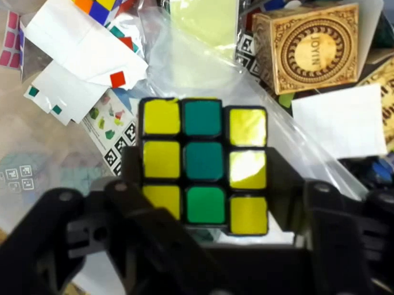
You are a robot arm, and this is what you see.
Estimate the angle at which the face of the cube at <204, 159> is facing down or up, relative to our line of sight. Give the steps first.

Normal (right, down, forward): [0.19, -0.06, -0.98]
Result: up by 1 degree

